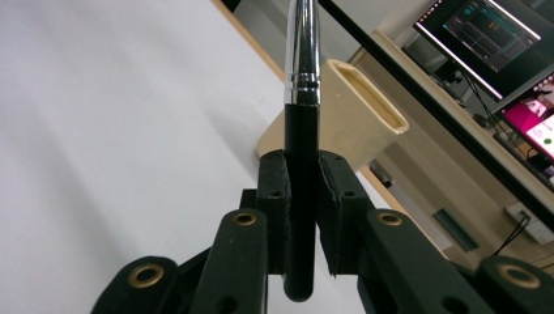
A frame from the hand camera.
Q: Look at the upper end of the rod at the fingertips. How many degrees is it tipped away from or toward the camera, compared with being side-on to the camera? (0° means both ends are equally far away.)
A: Toward the camera by 1°
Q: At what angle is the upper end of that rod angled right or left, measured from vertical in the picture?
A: Right by 1°
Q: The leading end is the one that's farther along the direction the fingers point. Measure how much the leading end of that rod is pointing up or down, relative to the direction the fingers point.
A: Up by 74°
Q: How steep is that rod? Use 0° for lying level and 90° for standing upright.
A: 41°
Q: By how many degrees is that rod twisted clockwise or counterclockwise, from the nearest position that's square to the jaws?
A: 0°
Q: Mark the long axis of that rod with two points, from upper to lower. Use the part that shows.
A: (304,0) and (300,301)
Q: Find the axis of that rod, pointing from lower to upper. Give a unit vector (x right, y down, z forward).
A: (0.01, -1.00, -0.04)
